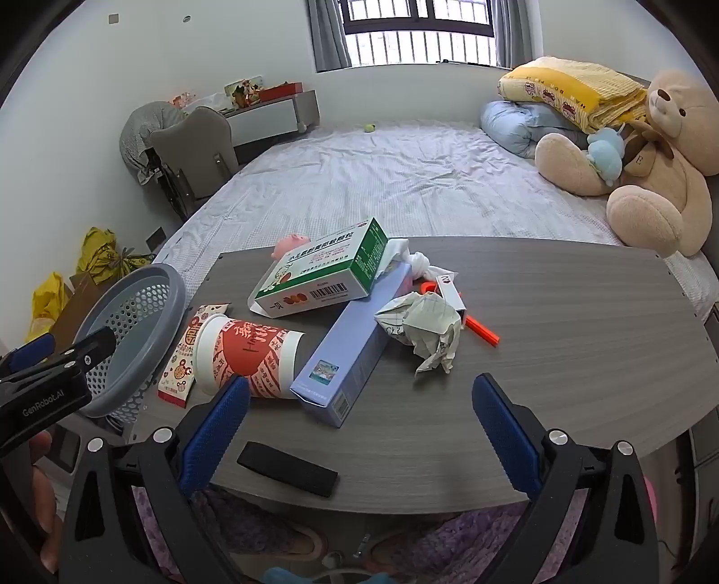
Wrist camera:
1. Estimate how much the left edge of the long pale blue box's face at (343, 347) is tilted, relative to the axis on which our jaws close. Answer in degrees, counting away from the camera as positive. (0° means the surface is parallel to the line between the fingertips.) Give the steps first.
Normal (right, down, forward): x=-0.14, y=-0.71, z=-0.69
Line between the fingertips: x=1.00, y=0.00, z=0.00
Result: 8
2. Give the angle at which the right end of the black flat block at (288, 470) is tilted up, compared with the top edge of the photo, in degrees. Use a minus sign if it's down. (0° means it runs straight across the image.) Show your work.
Ends: right (335, 487); left (241, 449)
Result: -22
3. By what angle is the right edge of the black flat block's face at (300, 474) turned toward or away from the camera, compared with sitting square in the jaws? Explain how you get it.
Normal (right, down, forward): x=0.04, y=-0.52, z=-0.85
Line between the fingertips: x=1.00, y=0.00, z=0.00
Result: 2 degrees away
